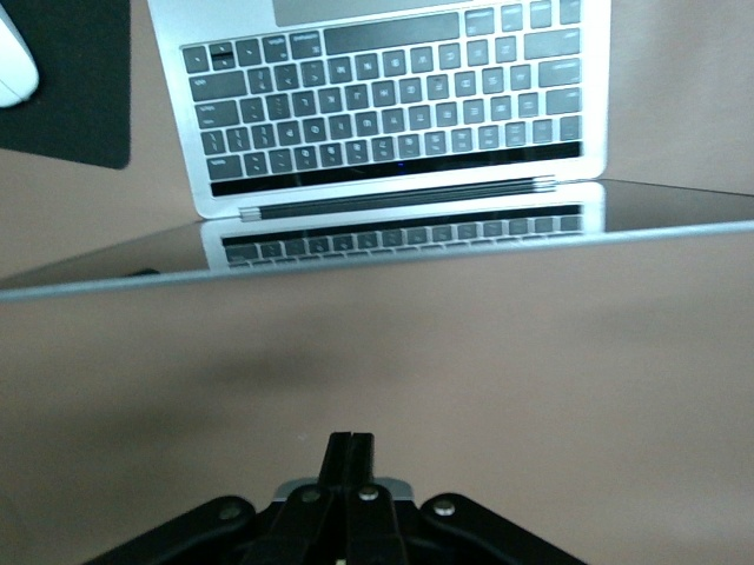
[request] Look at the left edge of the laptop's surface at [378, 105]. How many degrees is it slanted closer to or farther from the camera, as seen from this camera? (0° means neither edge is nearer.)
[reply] farther from the camera by 2°
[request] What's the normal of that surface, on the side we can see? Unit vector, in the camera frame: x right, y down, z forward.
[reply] [-0.04, 0.30, -0.95]
